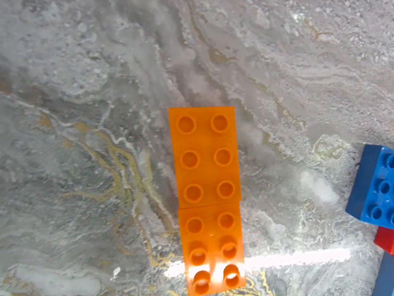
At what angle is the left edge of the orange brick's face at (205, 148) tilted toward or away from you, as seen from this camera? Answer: 0°
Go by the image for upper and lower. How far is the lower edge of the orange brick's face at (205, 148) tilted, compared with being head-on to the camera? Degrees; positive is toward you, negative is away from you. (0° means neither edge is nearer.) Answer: -2
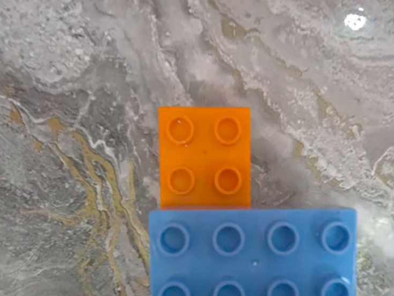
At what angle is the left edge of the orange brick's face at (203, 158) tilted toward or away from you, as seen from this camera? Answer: 4° away from me
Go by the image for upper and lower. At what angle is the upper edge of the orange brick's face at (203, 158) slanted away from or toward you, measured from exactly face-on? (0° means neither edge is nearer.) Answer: 5° away from me
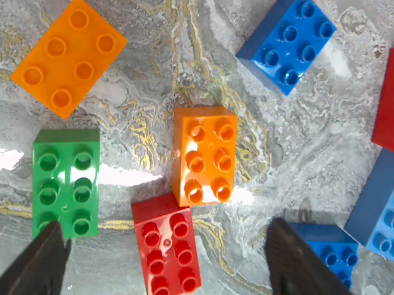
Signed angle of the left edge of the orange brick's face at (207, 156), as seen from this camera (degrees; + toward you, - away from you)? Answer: 19
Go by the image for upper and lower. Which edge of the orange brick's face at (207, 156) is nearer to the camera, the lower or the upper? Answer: the upper edge
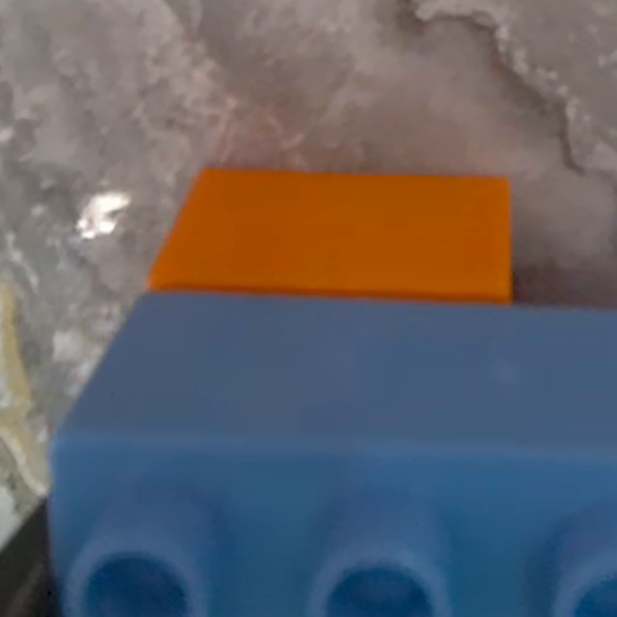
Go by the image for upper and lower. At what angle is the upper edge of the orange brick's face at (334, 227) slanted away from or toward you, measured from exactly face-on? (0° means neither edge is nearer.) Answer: 56° away from me
